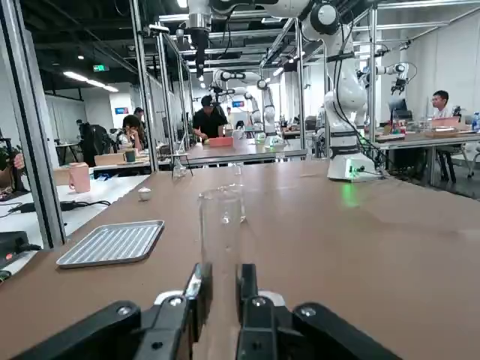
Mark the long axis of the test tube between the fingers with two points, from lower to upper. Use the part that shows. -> (224,359) and (220,187)
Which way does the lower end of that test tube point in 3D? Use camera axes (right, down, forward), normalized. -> [0.02, 1.00, 0.01]
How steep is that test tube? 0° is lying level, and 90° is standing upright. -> 79°
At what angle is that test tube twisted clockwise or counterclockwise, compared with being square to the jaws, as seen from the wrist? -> 1° CCW
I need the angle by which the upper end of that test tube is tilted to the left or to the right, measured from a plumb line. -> 4° right
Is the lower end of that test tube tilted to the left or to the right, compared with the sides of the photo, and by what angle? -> 1° right
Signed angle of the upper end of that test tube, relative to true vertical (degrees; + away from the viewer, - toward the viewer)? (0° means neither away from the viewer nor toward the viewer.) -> 10
